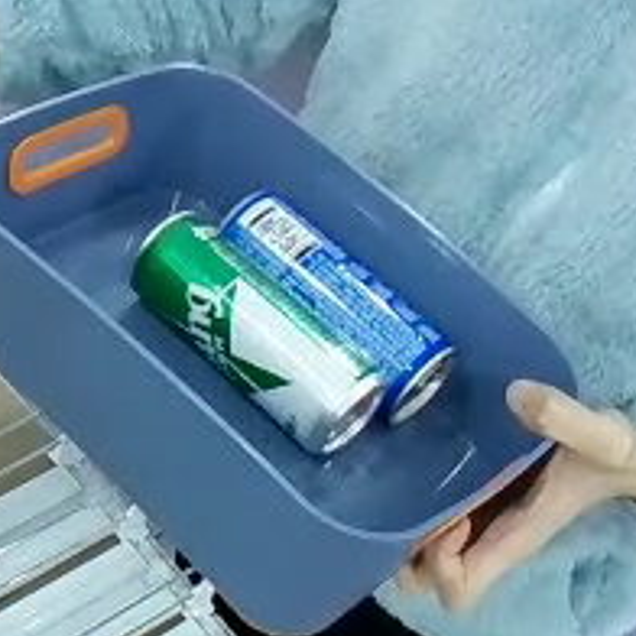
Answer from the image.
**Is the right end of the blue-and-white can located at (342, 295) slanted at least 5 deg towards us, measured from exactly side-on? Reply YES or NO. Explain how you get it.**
Ends: right (443, 386); left (237, 207)
Axis, left to right (right, down, forward): (0.73, 0.64, -0.24)
Result: YES

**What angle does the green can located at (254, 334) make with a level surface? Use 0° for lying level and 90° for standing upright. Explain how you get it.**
Ends: right (362, 429); left (144, 242)
Axis, left to right (right, down, forward): (0.74, 0.63, -0.25)
Up: (0.30, -0.67, -0.68)
Result: 2 deg

